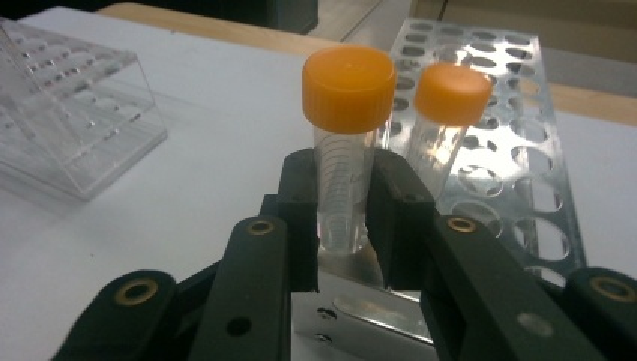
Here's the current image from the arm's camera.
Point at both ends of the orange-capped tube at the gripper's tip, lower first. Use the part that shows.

(x=339, y=253) and (x=352, y=46)

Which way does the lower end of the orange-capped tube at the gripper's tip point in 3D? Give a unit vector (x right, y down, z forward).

x=0.02, y=0.62, z=0.78

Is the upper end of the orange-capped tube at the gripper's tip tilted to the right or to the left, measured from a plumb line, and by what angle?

left by 2°

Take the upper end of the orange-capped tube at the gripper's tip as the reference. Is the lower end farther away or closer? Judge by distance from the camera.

farther away

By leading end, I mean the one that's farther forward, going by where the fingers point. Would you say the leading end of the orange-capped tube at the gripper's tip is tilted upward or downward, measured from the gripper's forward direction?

down

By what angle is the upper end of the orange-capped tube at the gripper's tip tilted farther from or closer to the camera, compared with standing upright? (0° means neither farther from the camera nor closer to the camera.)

closer by 5°

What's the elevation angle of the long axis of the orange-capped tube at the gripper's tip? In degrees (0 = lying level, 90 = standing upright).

84°

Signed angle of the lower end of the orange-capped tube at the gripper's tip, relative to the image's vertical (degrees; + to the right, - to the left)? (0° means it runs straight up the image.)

-4

